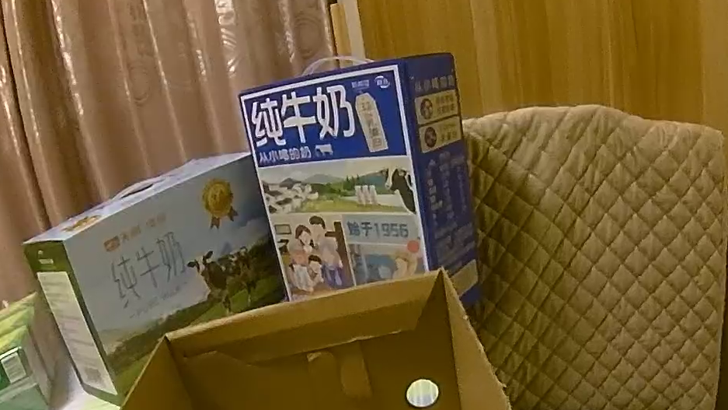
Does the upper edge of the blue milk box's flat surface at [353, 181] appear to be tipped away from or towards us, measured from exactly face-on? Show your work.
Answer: Normal (right, down, forward): [-0.59, 0.30, -0.75]
Result: towards
